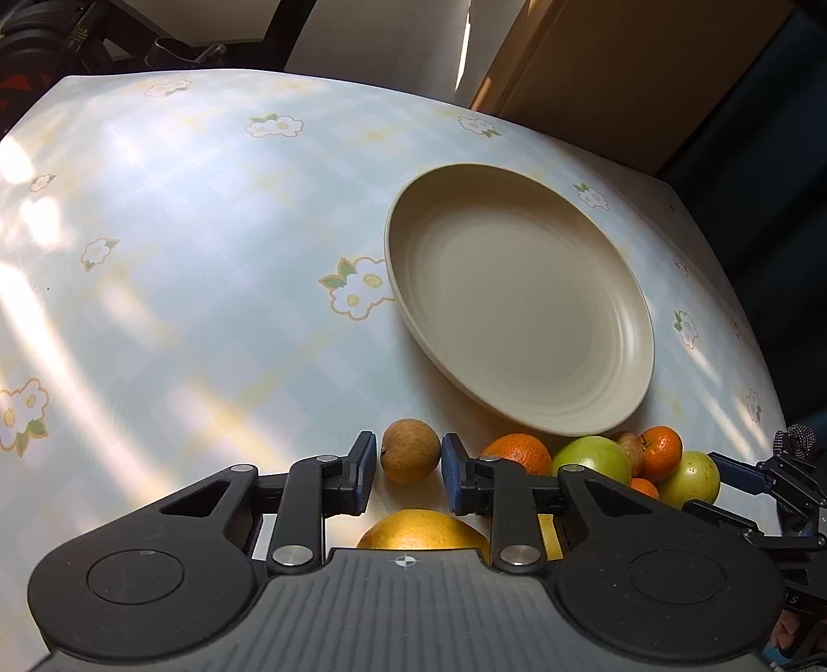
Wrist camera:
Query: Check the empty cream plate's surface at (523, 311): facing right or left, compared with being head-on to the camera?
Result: Right
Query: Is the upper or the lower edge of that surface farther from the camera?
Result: The upper edge
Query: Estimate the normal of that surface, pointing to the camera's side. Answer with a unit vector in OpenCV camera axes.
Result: x=0.30, y=-0.43, z=-0.85
